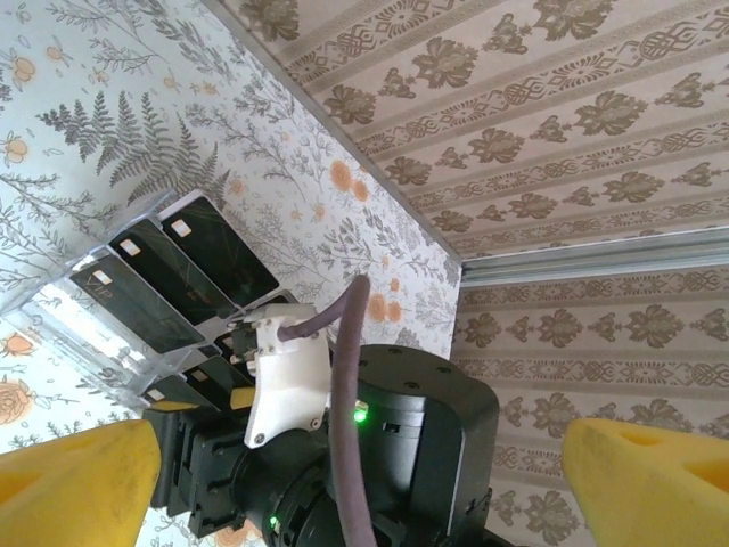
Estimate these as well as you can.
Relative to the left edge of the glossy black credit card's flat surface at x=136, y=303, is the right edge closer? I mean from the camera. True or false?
True
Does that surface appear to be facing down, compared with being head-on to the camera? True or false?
True
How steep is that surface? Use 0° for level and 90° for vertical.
70°
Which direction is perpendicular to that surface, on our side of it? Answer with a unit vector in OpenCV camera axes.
(-0.14, 0.58, -0.80)
